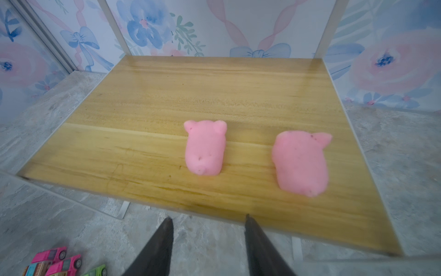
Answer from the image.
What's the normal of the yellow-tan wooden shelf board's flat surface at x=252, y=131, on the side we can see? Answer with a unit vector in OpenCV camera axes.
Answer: (-0.03, -0.60, -0.80)
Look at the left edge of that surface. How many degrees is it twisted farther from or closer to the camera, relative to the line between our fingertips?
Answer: Farther by 5 degrees.
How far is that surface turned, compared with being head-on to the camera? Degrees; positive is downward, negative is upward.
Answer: -39
